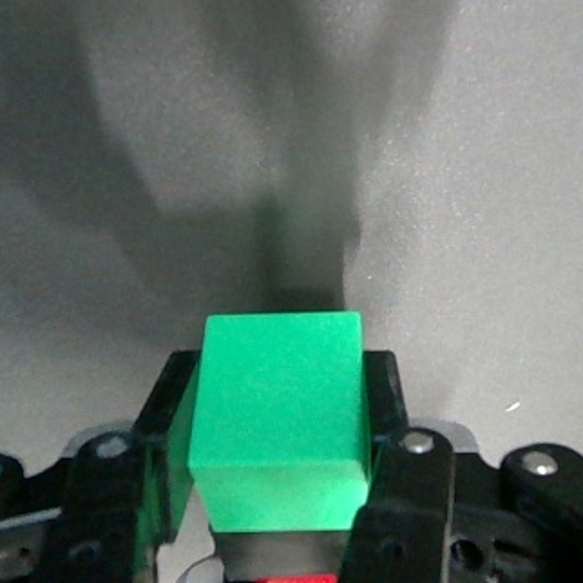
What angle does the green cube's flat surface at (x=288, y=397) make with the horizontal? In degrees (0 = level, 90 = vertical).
89°
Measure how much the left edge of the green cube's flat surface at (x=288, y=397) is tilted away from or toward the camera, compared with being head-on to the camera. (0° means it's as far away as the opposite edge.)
away from the camera by 3°
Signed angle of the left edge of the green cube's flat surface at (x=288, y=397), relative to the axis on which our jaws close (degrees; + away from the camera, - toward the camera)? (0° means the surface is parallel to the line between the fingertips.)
-1
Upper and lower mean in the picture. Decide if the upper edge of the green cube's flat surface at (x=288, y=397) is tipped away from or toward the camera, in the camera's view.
away from the camera
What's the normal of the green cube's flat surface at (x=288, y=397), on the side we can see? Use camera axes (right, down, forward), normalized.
(-0.04, -0.64, -0.77)
